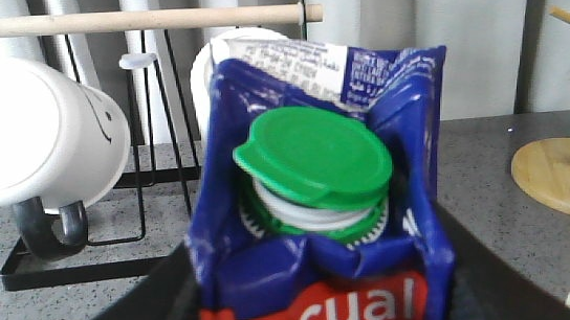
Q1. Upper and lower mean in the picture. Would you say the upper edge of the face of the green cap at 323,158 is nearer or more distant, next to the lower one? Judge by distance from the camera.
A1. more distant

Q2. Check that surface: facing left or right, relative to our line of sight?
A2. right

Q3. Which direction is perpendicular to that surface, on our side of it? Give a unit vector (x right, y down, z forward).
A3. (0.14, -0.79, -0.60)

